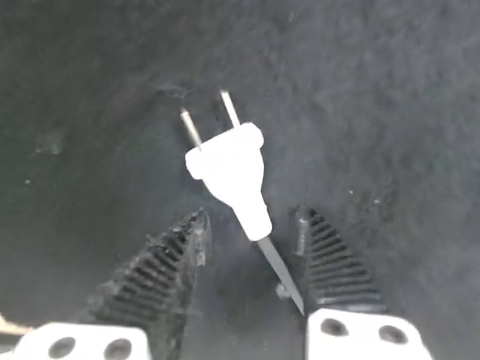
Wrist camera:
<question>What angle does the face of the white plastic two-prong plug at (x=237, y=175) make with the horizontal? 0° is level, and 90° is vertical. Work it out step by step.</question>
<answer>Normal (right, down, forward): x=0.03, y=0.41, z=-0.91
Up: x=0.03, y=0.40, z=-0.91
Result: 1 degree</answer>
